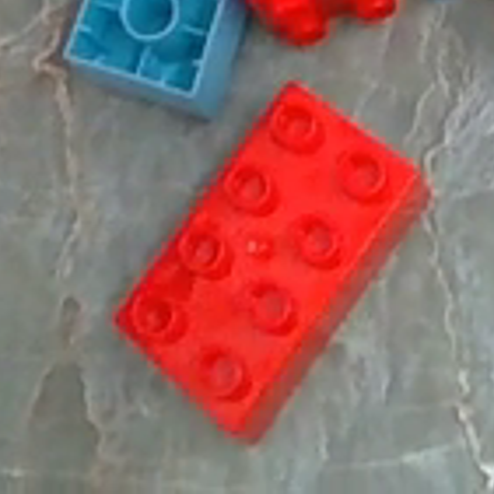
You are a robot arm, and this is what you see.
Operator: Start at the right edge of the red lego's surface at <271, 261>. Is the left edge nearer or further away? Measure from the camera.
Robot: further away
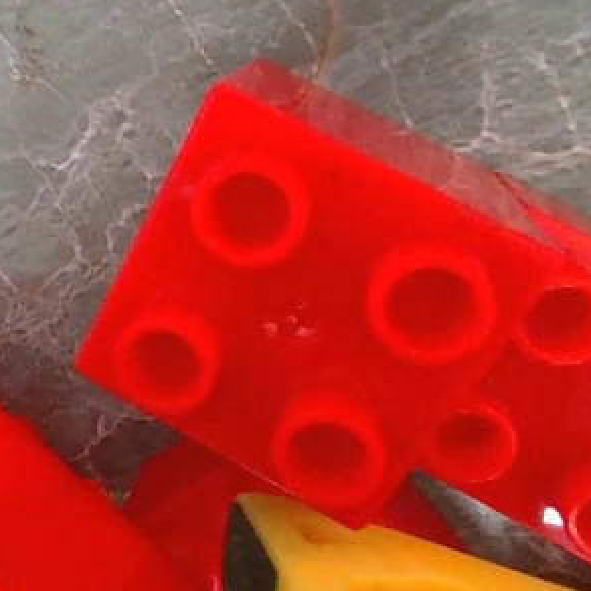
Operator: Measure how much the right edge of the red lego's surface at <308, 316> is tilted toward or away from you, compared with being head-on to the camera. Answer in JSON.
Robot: {"direction": "away", "degrees": 1}
